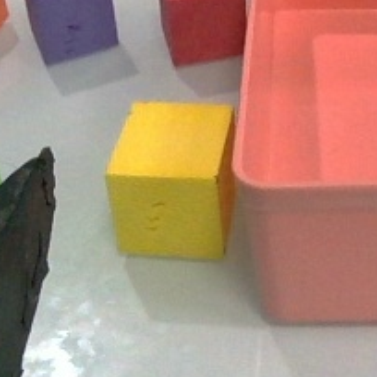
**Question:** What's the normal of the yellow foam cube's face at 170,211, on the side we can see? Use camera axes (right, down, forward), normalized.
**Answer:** [-0.20, 0.69, -0.69]

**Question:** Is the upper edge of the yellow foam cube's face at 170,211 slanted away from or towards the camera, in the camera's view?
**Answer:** towards the camera

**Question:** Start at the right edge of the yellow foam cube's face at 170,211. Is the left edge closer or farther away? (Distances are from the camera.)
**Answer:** farther away

